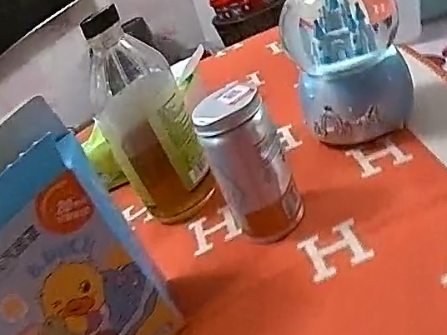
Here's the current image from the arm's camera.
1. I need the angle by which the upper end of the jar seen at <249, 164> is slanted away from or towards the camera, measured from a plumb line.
away by 4 degrees
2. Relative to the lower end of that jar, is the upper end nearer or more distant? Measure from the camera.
nearer
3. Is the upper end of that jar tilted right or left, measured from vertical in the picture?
left
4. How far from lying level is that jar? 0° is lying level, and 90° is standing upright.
86 degrees
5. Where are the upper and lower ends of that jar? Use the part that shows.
<219, 90> and <282, 238>
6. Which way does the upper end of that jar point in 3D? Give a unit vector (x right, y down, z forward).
x=-0.41, y=-0.80, z=-0.43
